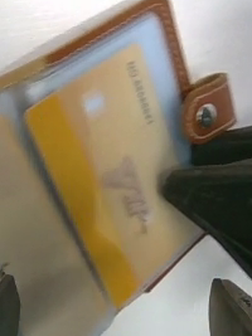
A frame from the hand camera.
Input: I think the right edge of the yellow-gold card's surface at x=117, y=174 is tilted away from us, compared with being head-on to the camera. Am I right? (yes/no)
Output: yes
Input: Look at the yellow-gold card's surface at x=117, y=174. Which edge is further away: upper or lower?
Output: lower
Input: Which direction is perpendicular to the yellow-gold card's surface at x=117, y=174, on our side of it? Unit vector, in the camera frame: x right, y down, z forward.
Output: [0.66, 0.11, -0.74]
